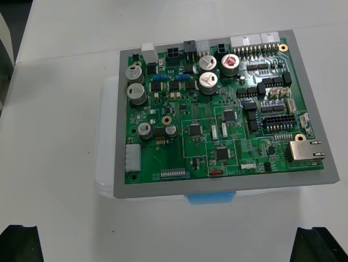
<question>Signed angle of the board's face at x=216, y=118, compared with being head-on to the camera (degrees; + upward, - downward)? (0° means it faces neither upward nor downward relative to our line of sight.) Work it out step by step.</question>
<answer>Normal (right, down, forward): [-0.14, -0.33, -0.93]
Result: 22</answer>
